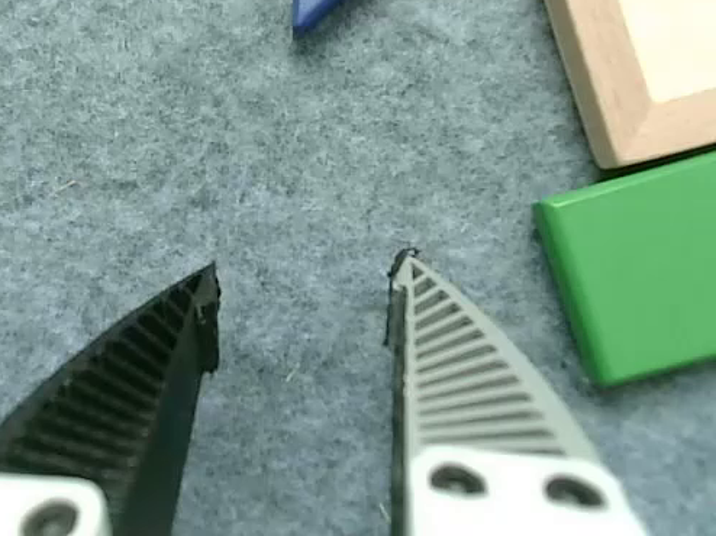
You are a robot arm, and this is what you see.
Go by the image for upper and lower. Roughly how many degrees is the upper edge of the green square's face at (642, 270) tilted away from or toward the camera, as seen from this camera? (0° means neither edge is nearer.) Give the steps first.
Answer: Normal (right, down, forward): (0.02, 0.03, -1.00)
Result: 1° toward the camera
